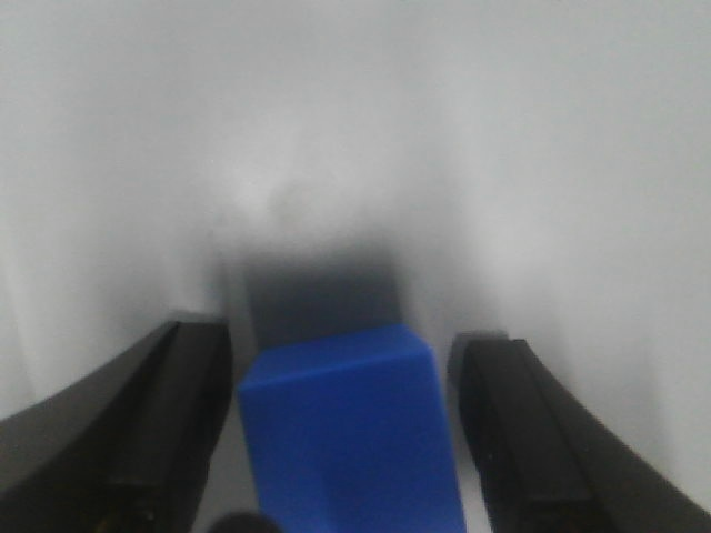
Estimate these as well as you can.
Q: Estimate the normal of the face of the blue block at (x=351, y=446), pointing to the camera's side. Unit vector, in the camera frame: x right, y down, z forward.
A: [0.06, 0.00, -1.00]
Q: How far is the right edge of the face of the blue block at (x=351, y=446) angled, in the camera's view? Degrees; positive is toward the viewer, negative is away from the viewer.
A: -3
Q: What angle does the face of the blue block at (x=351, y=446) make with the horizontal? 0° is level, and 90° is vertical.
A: 2 degrees
